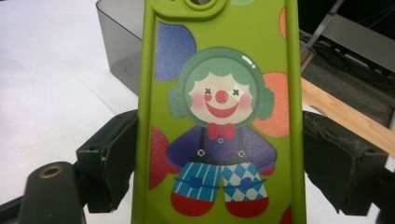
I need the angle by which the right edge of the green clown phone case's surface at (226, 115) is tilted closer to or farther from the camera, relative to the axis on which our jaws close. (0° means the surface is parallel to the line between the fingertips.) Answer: 4 degrees closer.
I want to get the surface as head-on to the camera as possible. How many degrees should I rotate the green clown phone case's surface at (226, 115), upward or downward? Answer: Turn it 6 degrees down.
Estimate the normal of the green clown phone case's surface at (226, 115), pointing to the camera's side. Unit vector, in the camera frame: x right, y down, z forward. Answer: (-0.06, -0.11, -0.99)
